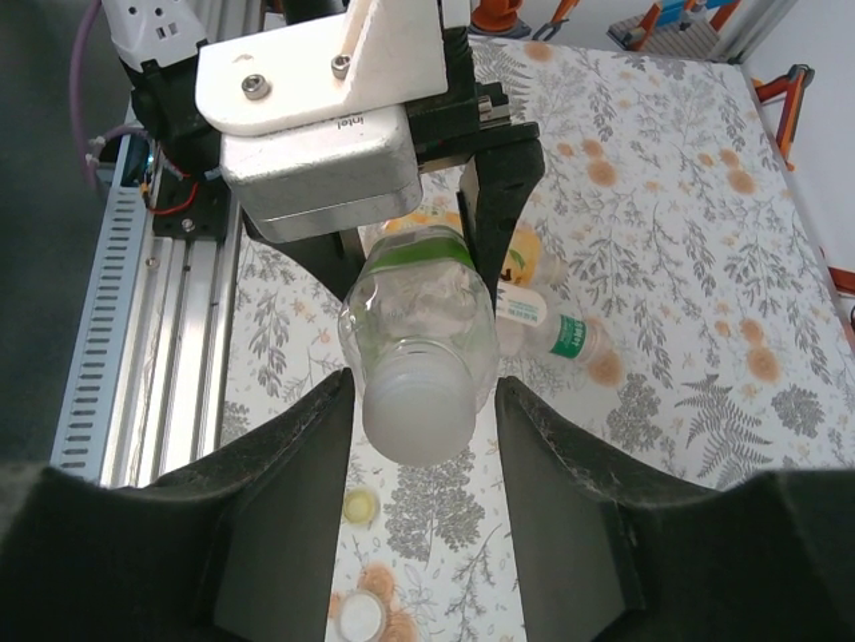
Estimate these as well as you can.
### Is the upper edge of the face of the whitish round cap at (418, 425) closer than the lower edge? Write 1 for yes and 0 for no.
1

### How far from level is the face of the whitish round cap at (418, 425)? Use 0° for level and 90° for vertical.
47 degrees

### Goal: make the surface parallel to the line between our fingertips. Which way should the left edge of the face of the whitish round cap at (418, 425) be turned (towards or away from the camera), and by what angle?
turn it away from the camera by 1 degree

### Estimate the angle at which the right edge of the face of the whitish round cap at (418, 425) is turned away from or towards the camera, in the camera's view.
0 degrees

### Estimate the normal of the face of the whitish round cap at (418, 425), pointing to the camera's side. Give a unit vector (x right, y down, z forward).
x=0.01, y=0.38, z=-0.93

